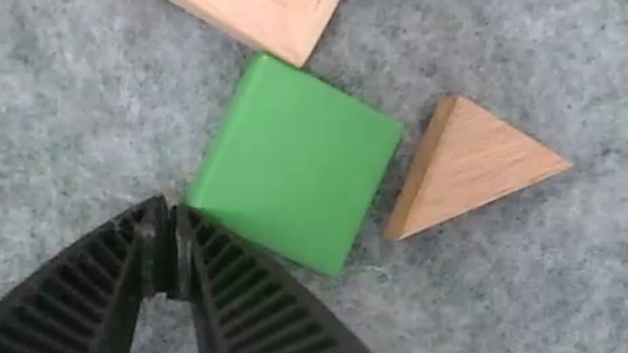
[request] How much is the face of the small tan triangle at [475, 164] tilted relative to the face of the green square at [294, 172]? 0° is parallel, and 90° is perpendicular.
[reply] 2 degrees
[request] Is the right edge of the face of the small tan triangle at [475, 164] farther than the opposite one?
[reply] yes
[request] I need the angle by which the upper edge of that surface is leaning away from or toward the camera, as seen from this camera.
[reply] toward by 4 degrees
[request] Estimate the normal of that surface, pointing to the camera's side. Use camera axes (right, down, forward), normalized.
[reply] [0.35, 0.09, -0.93]
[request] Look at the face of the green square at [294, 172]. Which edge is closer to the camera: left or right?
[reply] left
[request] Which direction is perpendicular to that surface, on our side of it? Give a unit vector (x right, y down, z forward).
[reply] [0.33, 0.13, -0.93]
